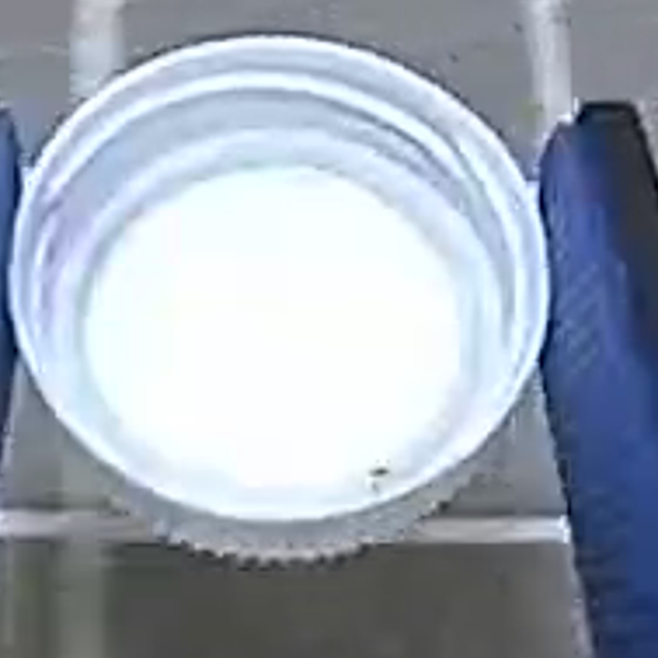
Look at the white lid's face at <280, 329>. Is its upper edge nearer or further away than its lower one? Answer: further away
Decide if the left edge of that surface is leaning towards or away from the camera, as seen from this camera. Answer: away from the camera
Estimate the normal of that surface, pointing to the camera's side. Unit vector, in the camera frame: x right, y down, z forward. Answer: (-0.14, -0.27, -0.95)
